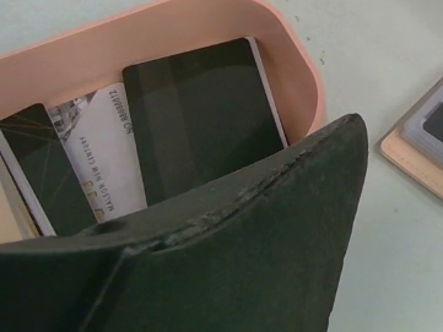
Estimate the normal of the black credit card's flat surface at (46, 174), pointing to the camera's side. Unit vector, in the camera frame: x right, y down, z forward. [-0.23, -0.42, -0.88]
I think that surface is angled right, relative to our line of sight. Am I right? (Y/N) N
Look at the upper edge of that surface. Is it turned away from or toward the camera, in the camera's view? away
